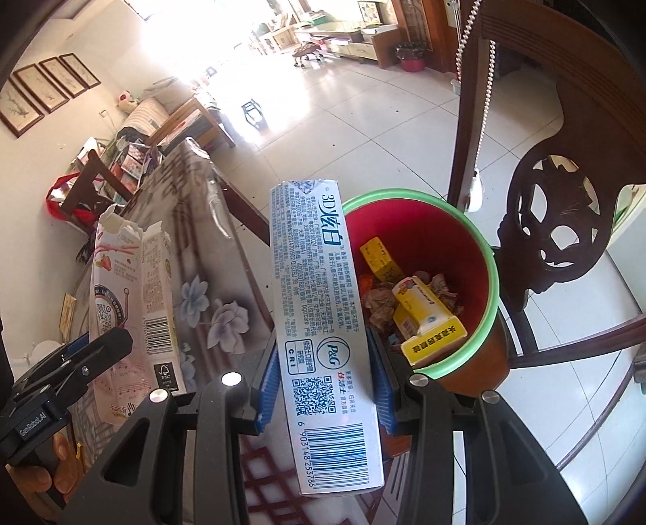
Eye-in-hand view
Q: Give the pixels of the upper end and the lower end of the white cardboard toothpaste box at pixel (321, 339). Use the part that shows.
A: (303, 179) and (343, 495)
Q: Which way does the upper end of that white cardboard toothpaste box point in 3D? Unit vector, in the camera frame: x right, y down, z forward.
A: [-0.12, -0.93, 0.34]
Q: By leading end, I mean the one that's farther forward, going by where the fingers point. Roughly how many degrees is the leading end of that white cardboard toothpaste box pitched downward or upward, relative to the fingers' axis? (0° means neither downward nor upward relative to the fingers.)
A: 58 degrees up
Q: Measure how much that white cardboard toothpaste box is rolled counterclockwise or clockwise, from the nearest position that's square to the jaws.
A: 9 degrees CCW
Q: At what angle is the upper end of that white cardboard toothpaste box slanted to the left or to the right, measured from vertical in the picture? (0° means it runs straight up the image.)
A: 7 degrees left
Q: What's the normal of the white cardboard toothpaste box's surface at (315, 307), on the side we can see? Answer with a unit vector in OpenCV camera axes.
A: [-0.03, -0.34, -0.94]
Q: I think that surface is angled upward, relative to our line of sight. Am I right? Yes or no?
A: yes
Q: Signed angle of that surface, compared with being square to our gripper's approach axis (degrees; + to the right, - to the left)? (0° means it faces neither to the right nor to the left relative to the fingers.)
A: -2
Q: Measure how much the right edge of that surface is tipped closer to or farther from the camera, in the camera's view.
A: 3 degrees closer
